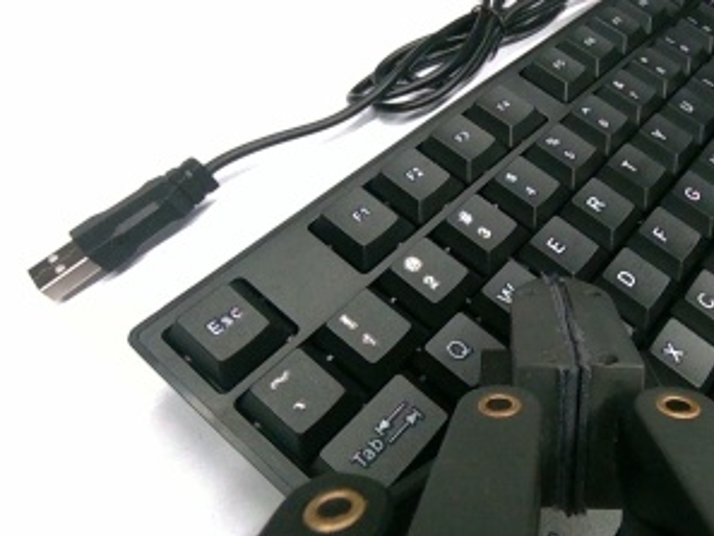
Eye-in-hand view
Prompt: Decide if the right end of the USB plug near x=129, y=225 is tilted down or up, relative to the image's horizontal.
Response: Up

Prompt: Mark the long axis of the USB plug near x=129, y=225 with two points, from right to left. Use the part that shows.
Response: x=207, y=169 and x=39, y=289

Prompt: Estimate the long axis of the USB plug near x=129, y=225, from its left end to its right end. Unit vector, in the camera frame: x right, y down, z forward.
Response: (0.70, -0.67, 0.23)

